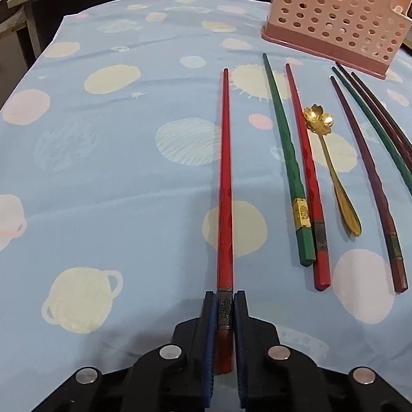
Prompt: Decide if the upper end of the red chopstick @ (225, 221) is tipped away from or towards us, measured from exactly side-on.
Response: Away from us.

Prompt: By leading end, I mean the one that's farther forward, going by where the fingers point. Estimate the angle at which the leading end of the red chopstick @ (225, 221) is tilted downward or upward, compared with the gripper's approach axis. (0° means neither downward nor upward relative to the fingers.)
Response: Upward by 44 degrees.

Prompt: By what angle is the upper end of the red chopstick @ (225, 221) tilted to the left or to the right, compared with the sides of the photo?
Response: 0 degrees.

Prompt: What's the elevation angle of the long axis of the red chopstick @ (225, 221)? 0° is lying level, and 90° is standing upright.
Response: 2 degrees.

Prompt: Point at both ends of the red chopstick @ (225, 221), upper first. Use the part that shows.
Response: (225, 69) and (224, 373)

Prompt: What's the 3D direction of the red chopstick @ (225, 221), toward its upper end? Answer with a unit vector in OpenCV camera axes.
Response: (0.04, -0.82, 0.57)

